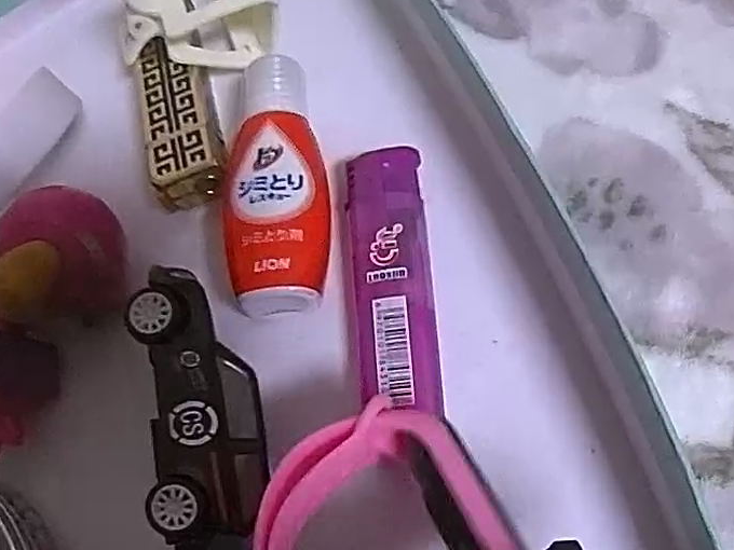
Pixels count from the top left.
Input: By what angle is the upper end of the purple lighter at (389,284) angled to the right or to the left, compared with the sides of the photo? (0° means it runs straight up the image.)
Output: 5° left
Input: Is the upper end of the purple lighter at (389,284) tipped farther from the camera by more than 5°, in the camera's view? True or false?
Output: true
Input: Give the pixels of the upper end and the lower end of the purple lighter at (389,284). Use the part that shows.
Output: (377,148) and (401,419)
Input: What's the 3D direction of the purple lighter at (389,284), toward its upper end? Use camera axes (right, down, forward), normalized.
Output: [-0.07, -0.93, 0.36]
